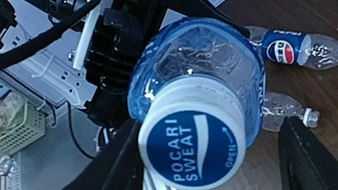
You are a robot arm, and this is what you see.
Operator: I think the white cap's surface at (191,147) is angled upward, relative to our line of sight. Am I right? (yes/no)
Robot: No.
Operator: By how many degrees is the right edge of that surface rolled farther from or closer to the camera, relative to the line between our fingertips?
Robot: 1° farther from the camera.
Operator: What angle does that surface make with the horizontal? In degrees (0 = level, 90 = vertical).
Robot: 58°.
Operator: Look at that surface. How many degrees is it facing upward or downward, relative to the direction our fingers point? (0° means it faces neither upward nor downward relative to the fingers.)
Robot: 22° upward.
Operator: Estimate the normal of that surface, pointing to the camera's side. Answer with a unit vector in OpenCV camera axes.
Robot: [-0.12, 0.42, -0.90]
